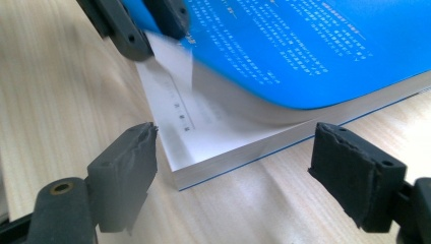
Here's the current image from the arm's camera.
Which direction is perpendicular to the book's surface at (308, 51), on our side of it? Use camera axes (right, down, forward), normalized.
x=0.03, y=-0.53, z=-0.85
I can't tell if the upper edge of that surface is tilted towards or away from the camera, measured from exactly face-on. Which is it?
away
